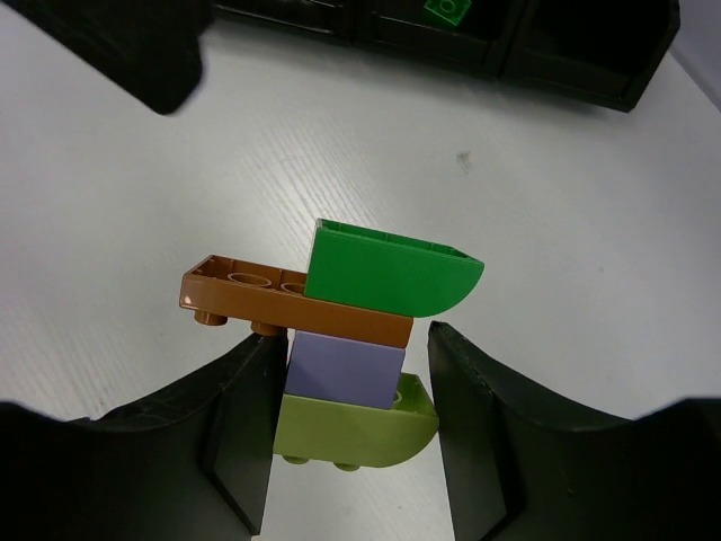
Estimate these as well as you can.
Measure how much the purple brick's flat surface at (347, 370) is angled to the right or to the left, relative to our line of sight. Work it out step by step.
Normal (right, down, forward): (0.11, 0.18, -0.98)
Result: Right by 5°.
